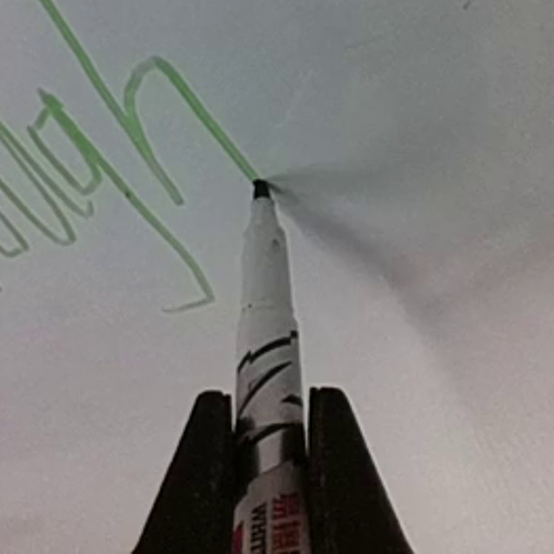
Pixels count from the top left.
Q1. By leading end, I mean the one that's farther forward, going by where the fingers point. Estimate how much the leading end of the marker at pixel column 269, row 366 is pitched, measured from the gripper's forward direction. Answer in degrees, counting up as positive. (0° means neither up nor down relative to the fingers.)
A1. -13

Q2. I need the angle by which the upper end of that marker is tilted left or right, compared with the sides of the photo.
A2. 1 deg left

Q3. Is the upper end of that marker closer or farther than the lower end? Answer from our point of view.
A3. Farther

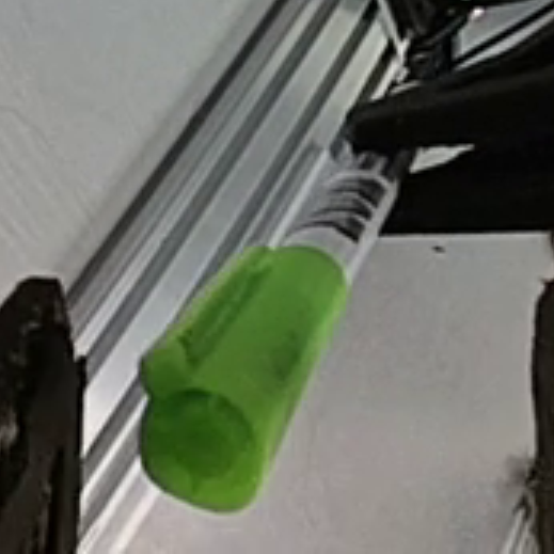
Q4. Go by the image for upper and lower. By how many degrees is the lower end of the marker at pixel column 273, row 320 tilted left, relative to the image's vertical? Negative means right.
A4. 33

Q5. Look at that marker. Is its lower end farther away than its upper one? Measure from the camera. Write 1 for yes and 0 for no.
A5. 0

